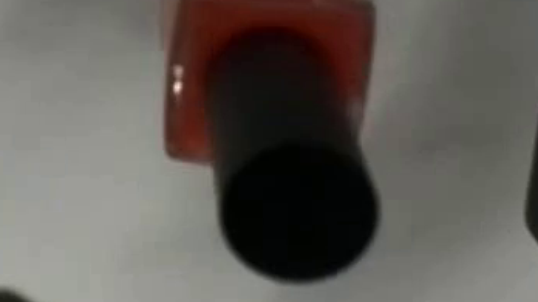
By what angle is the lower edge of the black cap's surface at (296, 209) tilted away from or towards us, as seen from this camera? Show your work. Normal (right, down, forward): (0.01, 0.34, -0.94)
Result: 22° away from us
